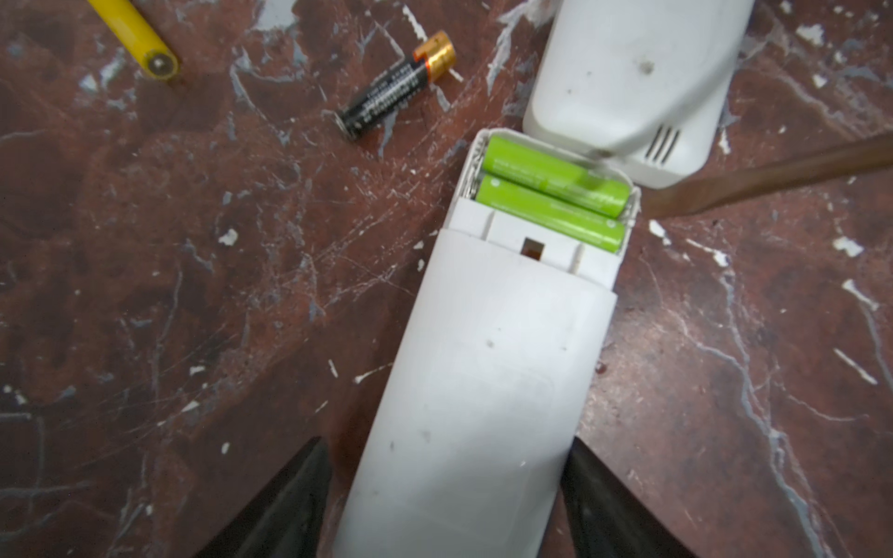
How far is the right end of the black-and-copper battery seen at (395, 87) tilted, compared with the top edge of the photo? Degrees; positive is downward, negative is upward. -38
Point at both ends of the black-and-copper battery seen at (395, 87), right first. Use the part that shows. (451, 42) and (341, 128)
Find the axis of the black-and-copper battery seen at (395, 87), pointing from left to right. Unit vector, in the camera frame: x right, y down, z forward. (0.81, -0.59, 0.01)
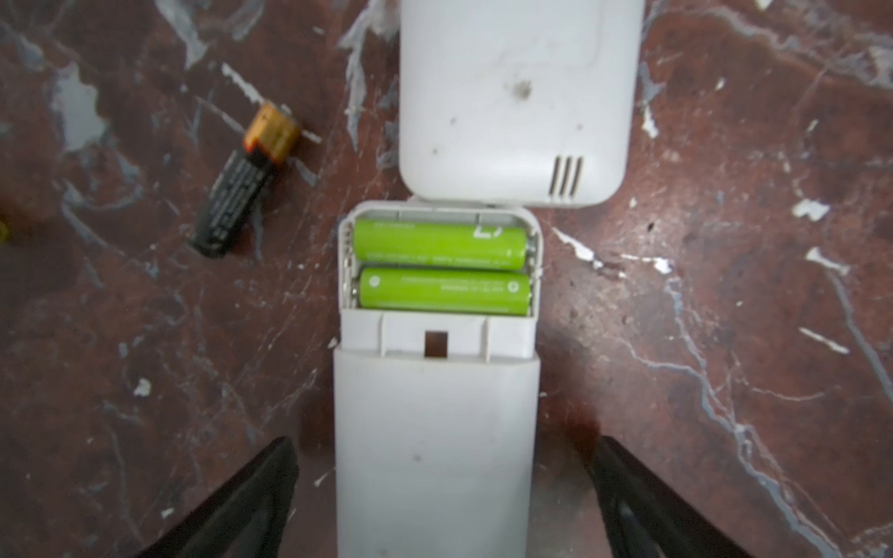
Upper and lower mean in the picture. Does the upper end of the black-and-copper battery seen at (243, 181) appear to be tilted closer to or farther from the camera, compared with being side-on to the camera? closer
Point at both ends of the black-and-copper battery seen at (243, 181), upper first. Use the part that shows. (283, 110) and (202, 254)
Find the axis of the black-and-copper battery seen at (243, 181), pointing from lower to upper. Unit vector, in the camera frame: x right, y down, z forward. (0.59, -0.79, -0.14)
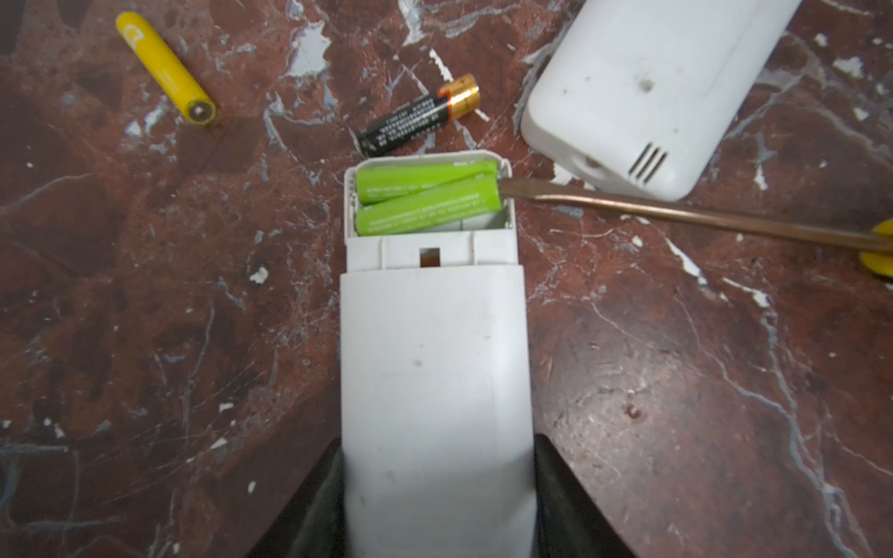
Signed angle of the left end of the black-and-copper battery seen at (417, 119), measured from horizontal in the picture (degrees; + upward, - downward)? -27
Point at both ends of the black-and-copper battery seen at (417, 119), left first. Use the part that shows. (357, 149) and (478, 87)
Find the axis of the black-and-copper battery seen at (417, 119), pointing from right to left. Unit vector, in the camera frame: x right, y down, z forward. (-0.91, 0.41, 0.04)
